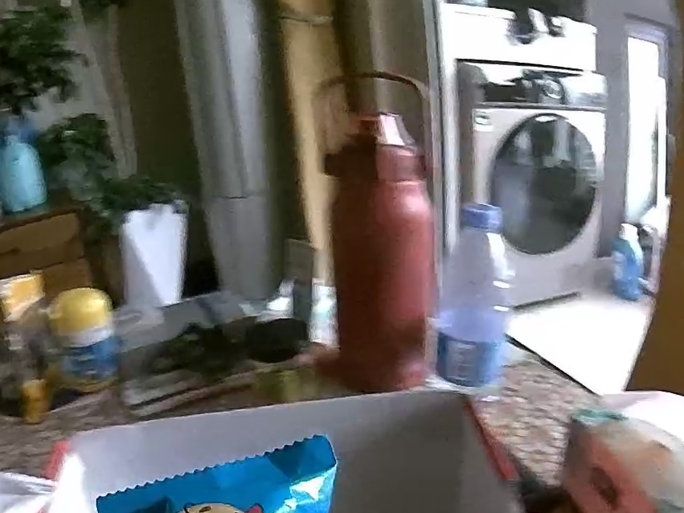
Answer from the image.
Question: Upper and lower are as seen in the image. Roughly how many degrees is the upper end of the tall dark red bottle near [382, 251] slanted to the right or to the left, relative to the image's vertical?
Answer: 2° left.

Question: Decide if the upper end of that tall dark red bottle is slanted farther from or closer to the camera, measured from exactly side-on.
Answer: Closer.

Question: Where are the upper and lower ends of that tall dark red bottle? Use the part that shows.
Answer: [374, 112] and [384, 391]

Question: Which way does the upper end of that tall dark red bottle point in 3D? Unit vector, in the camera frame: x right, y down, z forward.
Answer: (-0.04, -0.97, -0.23)

